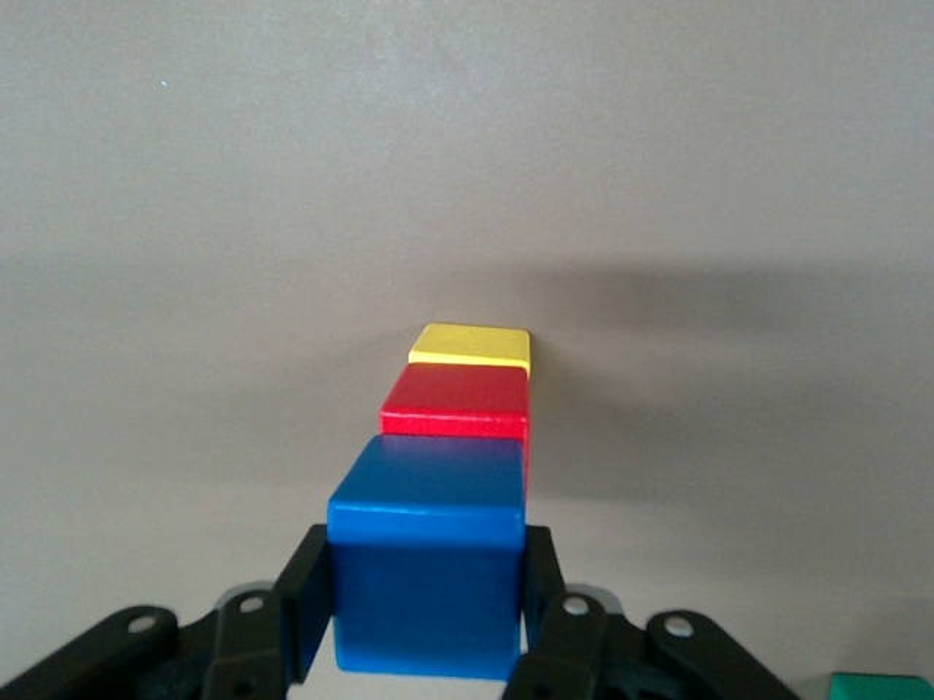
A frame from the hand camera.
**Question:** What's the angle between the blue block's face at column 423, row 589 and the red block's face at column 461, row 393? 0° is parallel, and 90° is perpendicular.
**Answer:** 81 degrees

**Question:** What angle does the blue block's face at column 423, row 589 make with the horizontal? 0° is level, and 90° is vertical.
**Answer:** 9 degrees

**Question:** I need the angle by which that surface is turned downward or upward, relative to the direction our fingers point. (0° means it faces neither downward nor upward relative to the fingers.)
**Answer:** down by 2 degrees

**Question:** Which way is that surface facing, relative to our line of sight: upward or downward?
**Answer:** down

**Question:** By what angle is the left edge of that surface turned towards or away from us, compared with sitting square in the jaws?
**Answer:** away by 3 degrees

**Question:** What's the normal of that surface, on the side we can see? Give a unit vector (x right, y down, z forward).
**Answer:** [-0.05, 0.14, -0.99]

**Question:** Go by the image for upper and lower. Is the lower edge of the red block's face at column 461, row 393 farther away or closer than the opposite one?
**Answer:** closer

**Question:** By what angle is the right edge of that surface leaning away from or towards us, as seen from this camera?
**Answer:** away by 5 degrees

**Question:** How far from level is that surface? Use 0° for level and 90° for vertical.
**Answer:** 90 degrees

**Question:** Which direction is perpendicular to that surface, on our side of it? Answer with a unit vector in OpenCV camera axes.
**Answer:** [0.03, -0.96, -0.29]

